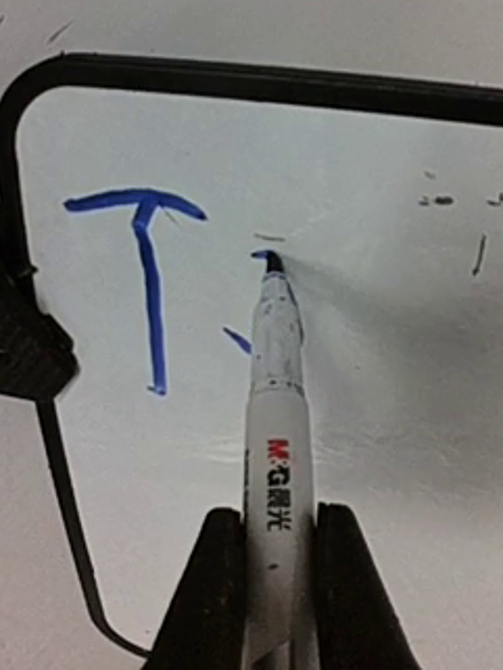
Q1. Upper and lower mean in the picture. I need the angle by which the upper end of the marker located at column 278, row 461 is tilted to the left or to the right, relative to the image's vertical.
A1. To the left by 1°.

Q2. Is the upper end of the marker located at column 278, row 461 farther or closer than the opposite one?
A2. Farther.

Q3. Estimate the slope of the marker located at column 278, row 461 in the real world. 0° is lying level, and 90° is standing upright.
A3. 17°.

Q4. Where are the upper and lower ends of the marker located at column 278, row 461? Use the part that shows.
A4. column 274, row 253 and column 283, row 669

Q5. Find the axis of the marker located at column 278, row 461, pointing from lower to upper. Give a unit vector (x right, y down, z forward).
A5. (0.01, -0.68, 0.73)

